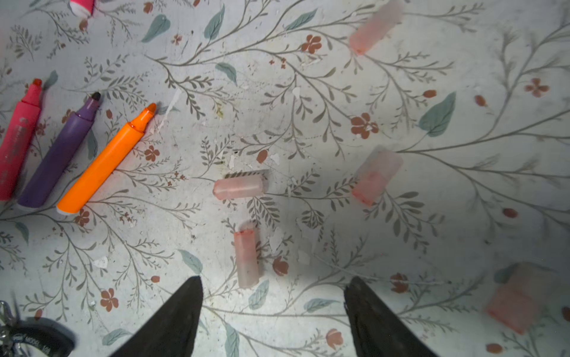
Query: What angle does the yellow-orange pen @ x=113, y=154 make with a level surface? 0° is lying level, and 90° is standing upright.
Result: 1 deg
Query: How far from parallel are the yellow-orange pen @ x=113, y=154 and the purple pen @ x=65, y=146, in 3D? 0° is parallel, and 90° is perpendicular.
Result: 11 deg
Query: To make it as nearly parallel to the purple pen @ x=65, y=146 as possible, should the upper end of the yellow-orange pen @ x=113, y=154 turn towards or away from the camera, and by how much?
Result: turn it away from the camera by 7 deg
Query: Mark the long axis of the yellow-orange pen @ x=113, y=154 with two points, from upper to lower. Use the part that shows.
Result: x=156, y=104 and x=62, y=213
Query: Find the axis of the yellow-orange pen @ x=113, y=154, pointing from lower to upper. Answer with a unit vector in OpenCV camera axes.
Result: (0.70, -0.71, -0.02)
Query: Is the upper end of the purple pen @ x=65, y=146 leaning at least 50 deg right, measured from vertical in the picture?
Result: no
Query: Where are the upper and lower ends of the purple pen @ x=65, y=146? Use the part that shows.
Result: x=98, y=92 and x=28, y=208
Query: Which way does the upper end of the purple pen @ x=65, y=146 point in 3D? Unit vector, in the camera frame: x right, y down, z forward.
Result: (0.56, -0.83, 0.00)
